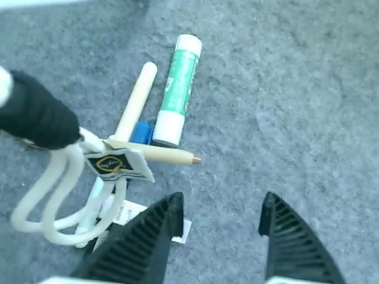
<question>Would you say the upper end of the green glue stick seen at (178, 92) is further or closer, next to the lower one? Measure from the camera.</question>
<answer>further</answer>
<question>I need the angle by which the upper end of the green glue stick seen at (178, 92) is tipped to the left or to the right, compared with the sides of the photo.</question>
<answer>to the right by 13°</answer>
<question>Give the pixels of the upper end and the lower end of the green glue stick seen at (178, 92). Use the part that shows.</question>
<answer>(191, 35) and (166, 145)</answer>
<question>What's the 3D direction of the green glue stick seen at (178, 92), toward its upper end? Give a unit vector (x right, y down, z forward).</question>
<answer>(0.21, -0.96, 0.17)</answer>
